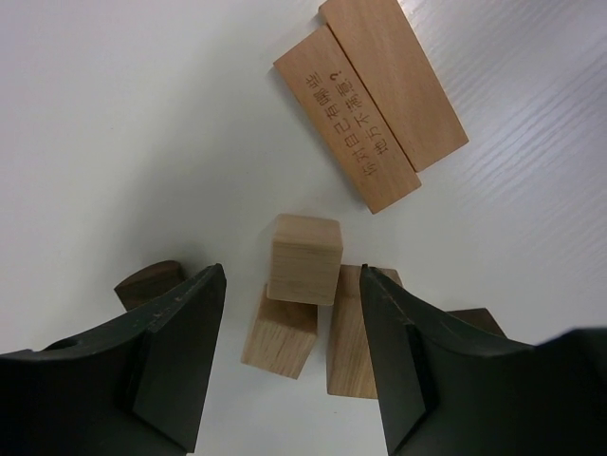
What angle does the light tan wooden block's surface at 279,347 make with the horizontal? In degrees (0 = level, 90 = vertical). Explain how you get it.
Normal (right, down, forward): [-0.06, 0.38, -0.92]
Up: [-0.04, 0.39, -0.92]
Result: 1°.

